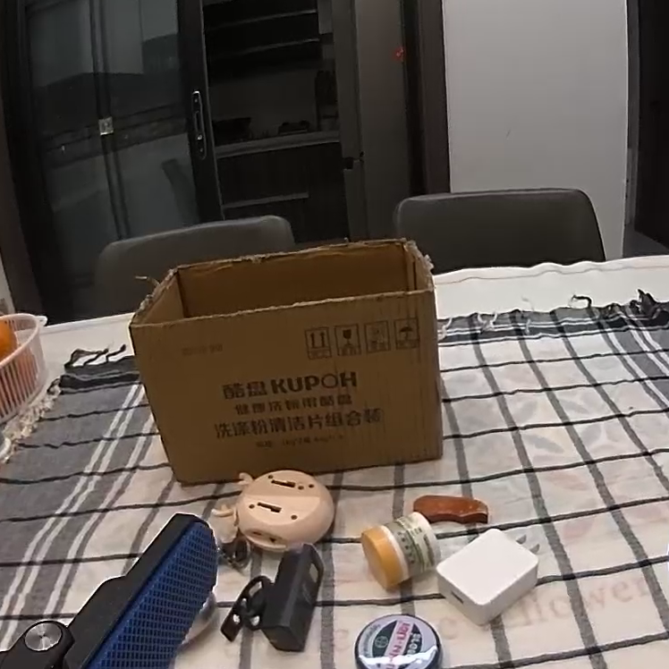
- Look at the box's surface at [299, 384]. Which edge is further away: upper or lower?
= Lower
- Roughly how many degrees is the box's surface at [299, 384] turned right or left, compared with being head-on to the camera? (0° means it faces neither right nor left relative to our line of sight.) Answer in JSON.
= {"direction": "left", "degrees": 4}
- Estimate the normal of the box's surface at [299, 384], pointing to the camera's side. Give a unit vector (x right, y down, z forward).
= x=-0.01, y=0.44, z=-0.90
